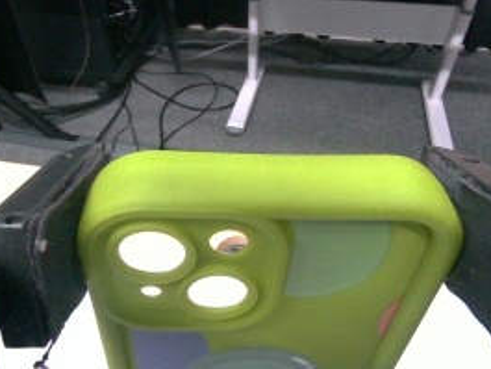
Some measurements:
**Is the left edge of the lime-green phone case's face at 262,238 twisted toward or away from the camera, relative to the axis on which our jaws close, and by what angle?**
2° toward the camera

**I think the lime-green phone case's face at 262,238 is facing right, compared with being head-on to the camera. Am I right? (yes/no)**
Yes

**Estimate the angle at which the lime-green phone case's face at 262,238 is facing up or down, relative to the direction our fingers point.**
13° down

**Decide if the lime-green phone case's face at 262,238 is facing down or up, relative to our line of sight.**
Down

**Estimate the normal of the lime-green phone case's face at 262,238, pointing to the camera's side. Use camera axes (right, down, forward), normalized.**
[0.09, 0.60, -0.80]

